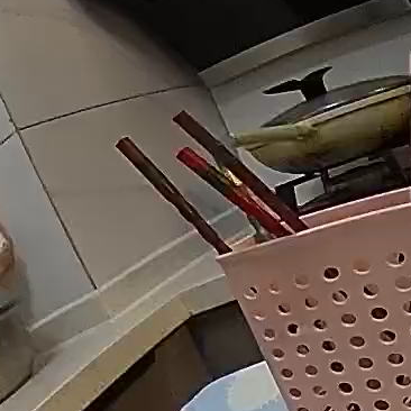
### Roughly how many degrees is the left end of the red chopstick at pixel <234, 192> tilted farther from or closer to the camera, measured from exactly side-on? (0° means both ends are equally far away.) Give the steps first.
Ends: left <180, 149>; right <287, 236>
Axis, right to left (right, down, forward): [-0.75, -0.65, 0.12]
Result: 6 deg farther from the camera.

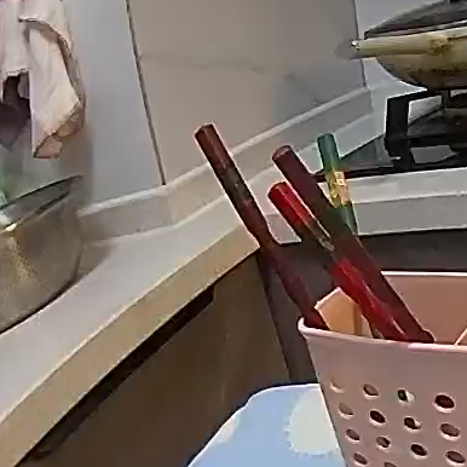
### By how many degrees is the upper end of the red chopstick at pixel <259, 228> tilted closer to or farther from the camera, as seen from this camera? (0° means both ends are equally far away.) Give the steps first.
Ends: upper <201, 127>; lower <320, 328>
Axis, lower to upper (right, down, forward): [-0.54, -0.84, -0.06]
Result: 4 deg closer to the camera.

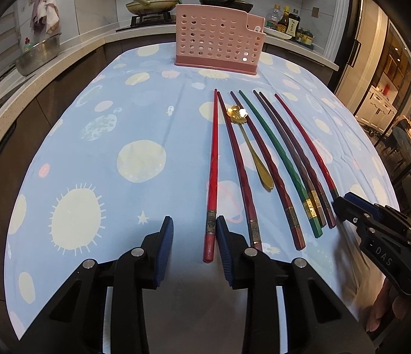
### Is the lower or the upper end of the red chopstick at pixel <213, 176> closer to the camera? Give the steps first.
Ends: upper <215, 89>; lower <207, 262>
Axis, lower to upper (right, down, forward): [0.06, -0.83, 0.55]
Result: The lower end.

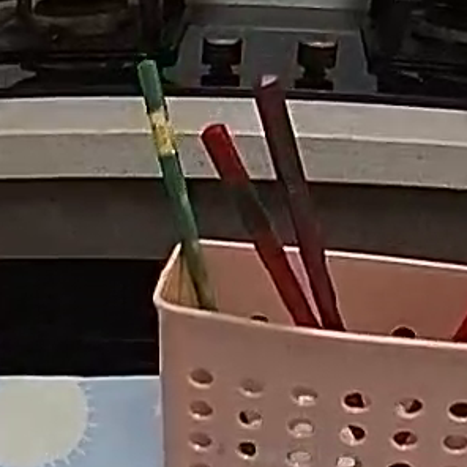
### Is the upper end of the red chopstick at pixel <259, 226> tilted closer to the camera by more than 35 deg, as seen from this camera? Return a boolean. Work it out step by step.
Ends: upper <210, 123>; lower <309, 329>
Axis, lower to upper (right, down, forward): [-0.41, -0.80, -0.44]
Result: False

